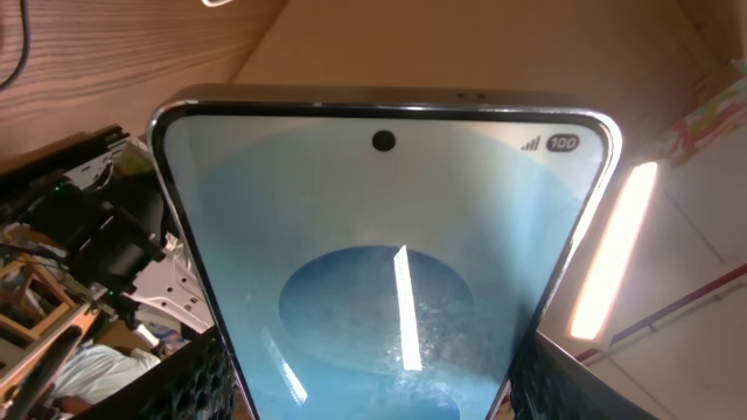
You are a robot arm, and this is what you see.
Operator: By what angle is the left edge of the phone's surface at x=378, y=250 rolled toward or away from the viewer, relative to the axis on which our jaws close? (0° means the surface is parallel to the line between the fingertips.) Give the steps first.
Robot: Normal (right, down, forward): [-0.01, 0.54, -0.84]
Line between the fingertips: [1.00, 0.01, 0.00]
Result: 0°
